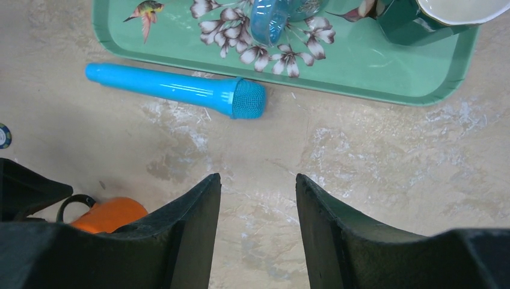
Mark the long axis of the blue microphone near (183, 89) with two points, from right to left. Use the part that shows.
(265, 105) and (85, 70)
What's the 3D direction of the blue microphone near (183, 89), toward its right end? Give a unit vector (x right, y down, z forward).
x=0.95, y=0.22, z=-0.23
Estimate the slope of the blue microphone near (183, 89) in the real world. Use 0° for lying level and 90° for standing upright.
6°
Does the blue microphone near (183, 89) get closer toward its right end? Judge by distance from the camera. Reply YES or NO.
YES
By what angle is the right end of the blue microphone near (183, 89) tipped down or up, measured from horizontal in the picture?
down by 11°
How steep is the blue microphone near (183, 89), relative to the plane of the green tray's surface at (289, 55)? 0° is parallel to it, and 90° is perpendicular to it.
6°
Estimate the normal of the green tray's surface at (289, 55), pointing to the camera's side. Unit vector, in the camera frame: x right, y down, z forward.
x=-0.16, y=0.15, z=-0.98
